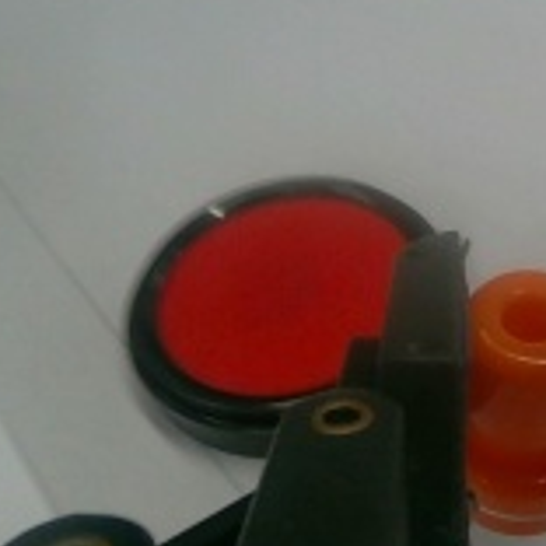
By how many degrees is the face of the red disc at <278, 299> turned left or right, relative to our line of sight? 16 degrees left
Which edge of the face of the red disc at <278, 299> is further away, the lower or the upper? the upper edge
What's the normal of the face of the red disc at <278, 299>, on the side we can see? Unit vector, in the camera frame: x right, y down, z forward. x=-0.21, y=-0.66, z=-0.72
